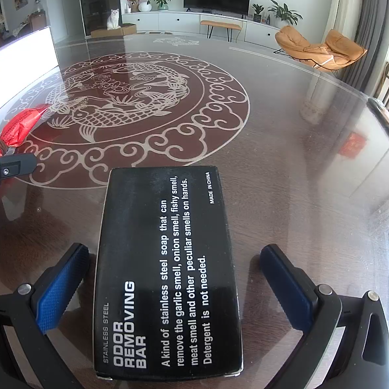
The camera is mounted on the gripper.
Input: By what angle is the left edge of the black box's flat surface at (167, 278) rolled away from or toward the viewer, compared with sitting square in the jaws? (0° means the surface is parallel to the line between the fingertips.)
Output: 1° toward the viewer
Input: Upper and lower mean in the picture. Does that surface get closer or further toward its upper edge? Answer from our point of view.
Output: further
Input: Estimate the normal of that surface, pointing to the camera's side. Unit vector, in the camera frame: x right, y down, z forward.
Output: [0.10, -0.63, -0.77]
